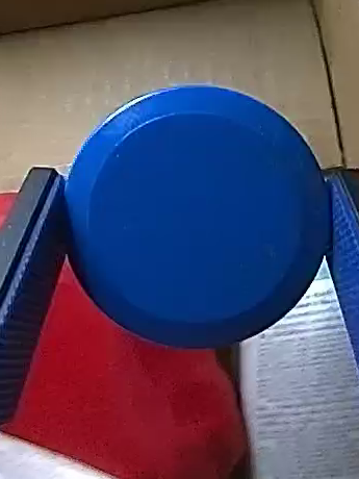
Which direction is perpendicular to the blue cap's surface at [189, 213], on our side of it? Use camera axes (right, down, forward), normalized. x=-0.03, y=0.18, z=-0.98
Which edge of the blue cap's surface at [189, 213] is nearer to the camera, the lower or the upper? the upper edge
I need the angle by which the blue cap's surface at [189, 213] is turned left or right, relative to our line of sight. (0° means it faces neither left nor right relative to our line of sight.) left by 1°
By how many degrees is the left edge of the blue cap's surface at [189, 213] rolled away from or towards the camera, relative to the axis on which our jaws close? away from the camera by 1°
